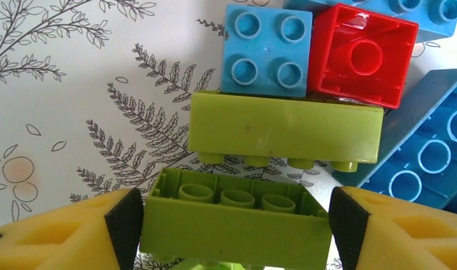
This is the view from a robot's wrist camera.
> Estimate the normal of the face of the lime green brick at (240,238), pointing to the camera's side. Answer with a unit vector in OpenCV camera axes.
x=0.01, y=0.16, z=-0.99
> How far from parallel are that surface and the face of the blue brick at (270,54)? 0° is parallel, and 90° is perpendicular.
3 deg
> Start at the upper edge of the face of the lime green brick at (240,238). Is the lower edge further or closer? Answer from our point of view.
Further
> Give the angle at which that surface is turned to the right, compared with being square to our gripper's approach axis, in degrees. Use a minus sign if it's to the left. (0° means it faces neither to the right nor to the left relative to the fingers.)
2
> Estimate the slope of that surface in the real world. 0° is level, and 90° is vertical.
3 deg
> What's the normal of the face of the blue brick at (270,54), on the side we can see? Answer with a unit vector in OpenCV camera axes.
x=0.06, y=0.16, z=-0.99
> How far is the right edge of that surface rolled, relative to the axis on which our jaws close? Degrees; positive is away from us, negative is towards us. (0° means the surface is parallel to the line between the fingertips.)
5
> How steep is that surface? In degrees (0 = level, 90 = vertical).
2 deg
